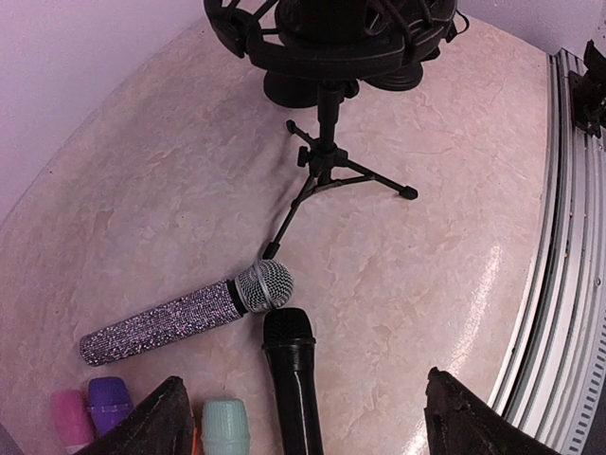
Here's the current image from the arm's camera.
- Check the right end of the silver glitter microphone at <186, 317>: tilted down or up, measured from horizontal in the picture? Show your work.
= Ends: right <291, 276>; left <81, 355>
Result: up
